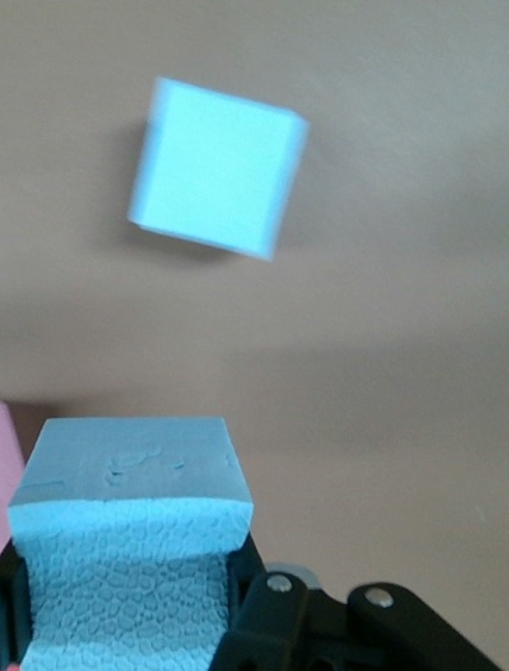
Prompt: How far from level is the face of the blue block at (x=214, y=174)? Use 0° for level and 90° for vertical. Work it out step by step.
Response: Normal (right, down, forward): [0.16, 0.20, -0.97]
Up: [0.16, 0.19, -0.97]
Result: 0 degrees

